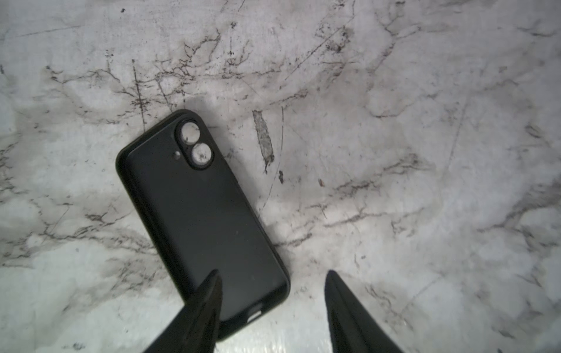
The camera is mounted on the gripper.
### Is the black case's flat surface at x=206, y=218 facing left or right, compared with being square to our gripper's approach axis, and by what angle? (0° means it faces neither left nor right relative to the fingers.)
3 degrees left

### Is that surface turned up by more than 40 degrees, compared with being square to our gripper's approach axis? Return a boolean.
False

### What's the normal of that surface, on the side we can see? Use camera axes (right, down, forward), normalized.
x=0.00, y=-0.01, z=-1.00

